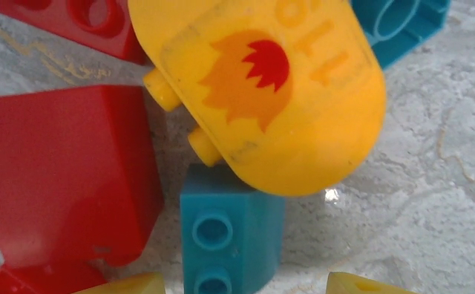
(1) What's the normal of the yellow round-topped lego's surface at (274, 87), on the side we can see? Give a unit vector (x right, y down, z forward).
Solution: x=0.07, y=0.20, z=-0.98
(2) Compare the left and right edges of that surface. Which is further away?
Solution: the right edge
